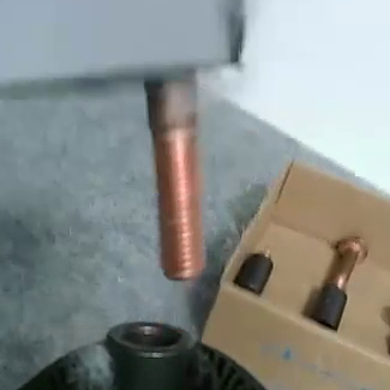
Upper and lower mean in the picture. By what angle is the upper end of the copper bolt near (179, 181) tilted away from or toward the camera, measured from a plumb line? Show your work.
Ends: upper (173, 77); lower (184, 279)
Axis, lower to upper (right, down, forward): [-0.05, -0.98, -0.17]
Up: [0.24, -0.80, -0.55]
Result: away from the camera by 24 degrees

